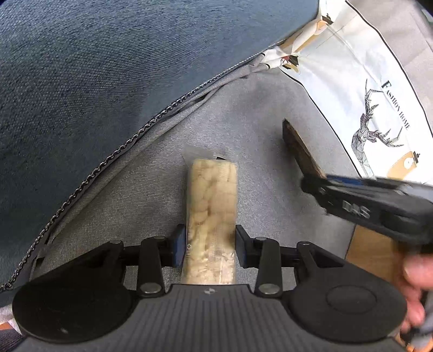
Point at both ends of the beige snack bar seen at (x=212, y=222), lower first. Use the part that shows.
(x=208, y=285) and (x=215, y=159)

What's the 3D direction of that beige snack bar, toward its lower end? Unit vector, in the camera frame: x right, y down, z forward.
[-0.04, 0.94, -0.34]

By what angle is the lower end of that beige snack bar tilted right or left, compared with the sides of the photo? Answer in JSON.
{"direction": "left", "degrees": 3}

